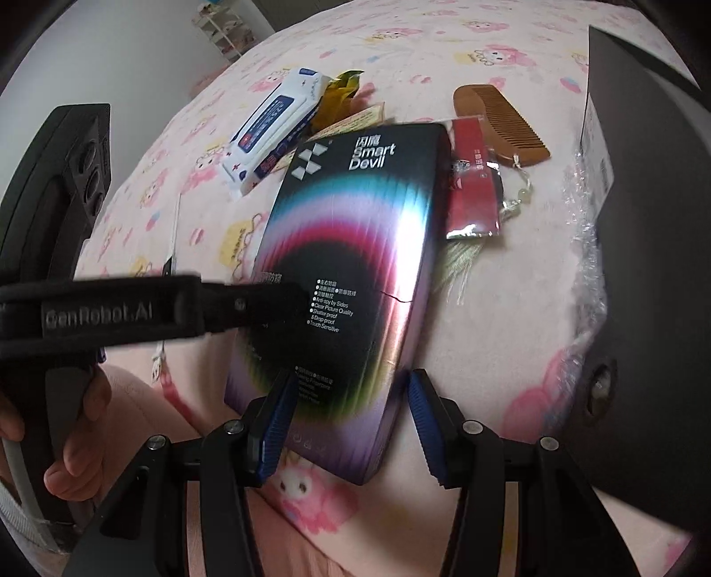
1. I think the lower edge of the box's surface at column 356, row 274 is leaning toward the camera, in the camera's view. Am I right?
yep
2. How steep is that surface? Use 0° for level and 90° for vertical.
9°
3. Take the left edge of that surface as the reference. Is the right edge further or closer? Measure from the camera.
closer
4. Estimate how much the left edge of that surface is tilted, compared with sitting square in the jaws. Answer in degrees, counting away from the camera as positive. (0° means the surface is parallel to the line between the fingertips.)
27
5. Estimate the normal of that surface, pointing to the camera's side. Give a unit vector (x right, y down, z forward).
x=-0.44, y=-0.24, z=-0.87
